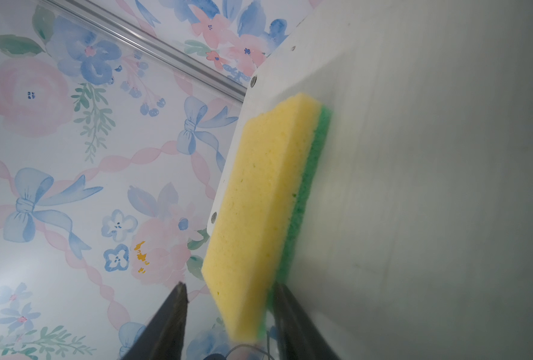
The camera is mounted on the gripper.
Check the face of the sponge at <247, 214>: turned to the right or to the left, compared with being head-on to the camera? left
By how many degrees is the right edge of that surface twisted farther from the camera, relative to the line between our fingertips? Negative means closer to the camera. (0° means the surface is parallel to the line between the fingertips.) -61
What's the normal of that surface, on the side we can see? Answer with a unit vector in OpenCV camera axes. (-0.79, -0.30, -0.54)
